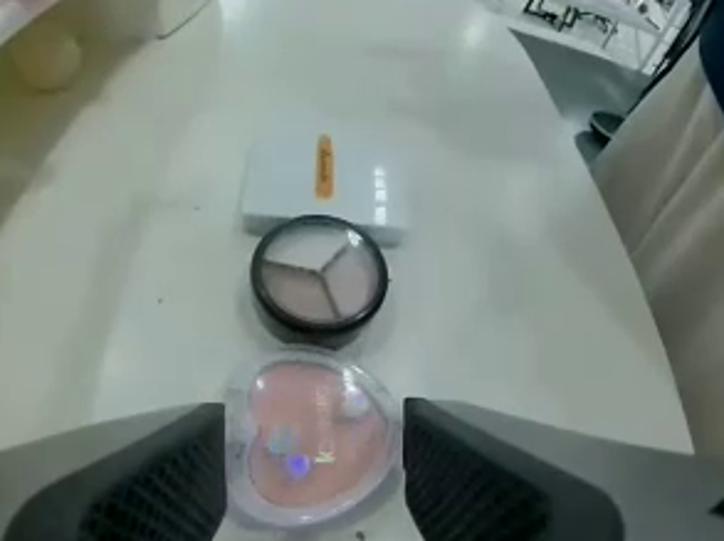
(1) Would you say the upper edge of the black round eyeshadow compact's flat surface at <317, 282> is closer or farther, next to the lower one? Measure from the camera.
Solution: farther
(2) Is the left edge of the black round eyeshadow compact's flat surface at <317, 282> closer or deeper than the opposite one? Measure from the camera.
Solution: closer
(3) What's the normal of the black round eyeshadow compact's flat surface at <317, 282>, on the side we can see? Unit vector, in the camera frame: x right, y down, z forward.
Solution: [0.23, -0.51, -0.83]
